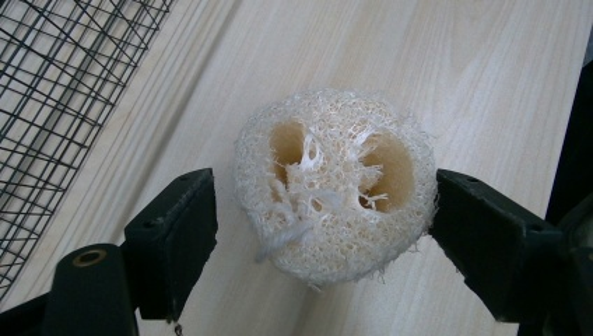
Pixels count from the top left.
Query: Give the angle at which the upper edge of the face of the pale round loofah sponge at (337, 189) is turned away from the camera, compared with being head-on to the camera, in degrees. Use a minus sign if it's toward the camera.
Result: 19
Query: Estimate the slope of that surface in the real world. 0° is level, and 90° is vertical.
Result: 13°
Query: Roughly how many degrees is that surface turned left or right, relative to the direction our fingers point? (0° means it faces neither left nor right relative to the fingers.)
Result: right by 9°
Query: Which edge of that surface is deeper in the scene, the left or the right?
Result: the right edge
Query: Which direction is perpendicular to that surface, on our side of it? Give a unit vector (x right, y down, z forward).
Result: [0.12, -0.38, -0.92]
